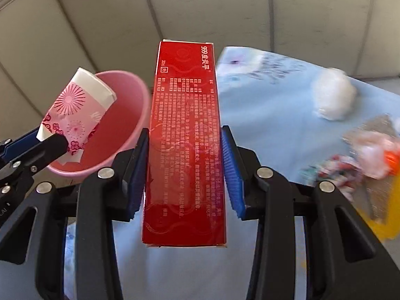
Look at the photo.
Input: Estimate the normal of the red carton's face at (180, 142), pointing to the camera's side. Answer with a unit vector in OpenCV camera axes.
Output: x=0.13, y=-0.33, z=-0.94
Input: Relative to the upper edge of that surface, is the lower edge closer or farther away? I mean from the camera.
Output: Closer
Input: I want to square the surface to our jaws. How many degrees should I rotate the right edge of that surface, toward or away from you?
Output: Turn it 4° toward me
